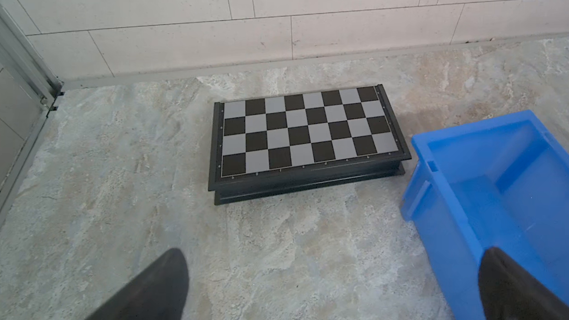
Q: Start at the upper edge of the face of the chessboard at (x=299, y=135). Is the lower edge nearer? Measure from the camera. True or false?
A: true
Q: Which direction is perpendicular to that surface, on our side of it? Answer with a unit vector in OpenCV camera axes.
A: [-0.08, -0.50, -0.86]
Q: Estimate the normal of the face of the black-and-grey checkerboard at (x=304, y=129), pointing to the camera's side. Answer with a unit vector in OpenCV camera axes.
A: [-0.08, -0.50, -0.86]
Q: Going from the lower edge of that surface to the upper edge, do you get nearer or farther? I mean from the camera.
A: farther
